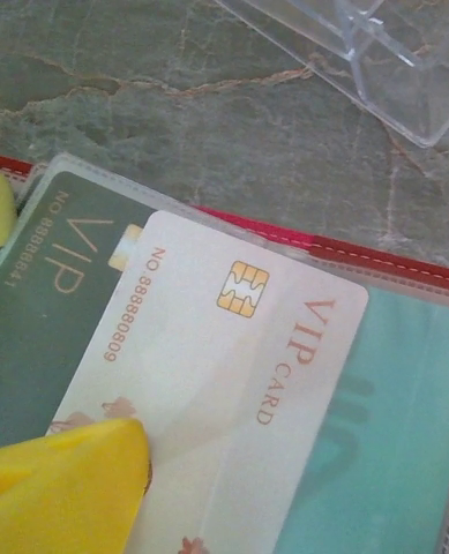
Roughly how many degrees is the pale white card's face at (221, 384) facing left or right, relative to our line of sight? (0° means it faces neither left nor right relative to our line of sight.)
19 degrees left.

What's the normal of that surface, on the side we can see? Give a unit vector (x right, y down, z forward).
x=-0.32, y=-0.17, z=-0.93

